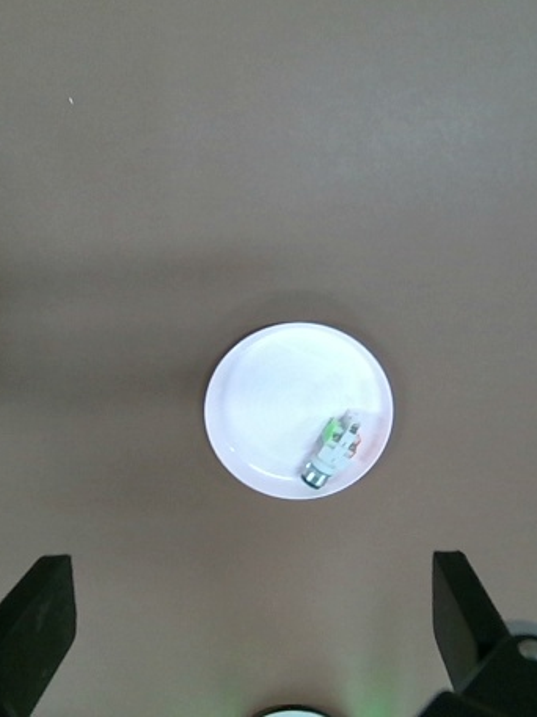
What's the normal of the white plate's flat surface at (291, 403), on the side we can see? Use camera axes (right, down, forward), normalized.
(-0.03, 0.28, -0.96)
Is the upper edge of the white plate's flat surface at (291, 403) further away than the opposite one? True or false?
False.
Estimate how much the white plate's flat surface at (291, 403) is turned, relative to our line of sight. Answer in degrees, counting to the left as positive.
0
